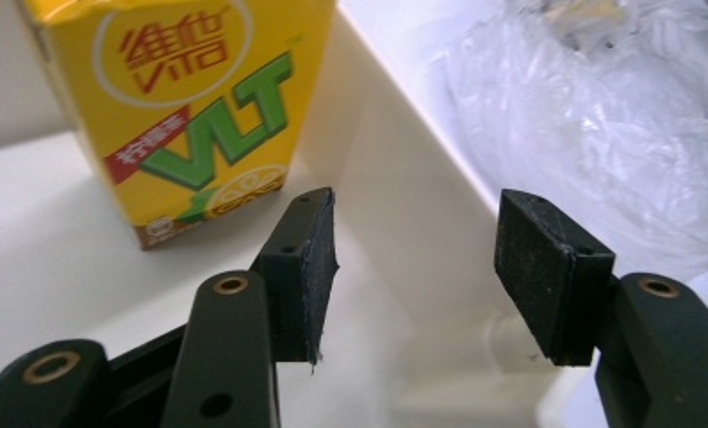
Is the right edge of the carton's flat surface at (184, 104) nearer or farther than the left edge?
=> Farther.
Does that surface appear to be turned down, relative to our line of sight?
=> Yep.
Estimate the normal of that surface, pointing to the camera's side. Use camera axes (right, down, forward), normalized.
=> x=0.58, y=0.78, z=-0.24
